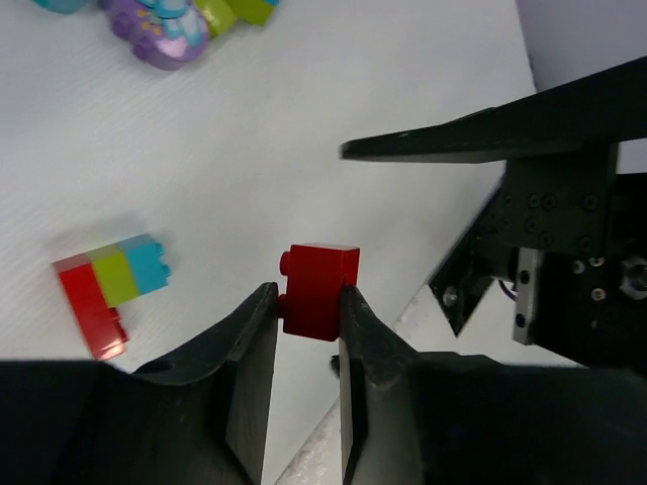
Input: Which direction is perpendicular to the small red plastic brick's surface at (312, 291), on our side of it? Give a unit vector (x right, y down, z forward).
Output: (-0.20, -0.02, -0.98)
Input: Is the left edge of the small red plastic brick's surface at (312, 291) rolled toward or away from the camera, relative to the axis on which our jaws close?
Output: Away.
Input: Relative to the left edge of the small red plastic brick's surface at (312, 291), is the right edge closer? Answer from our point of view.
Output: Yes.
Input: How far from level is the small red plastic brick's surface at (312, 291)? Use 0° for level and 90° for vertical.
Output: 51°.
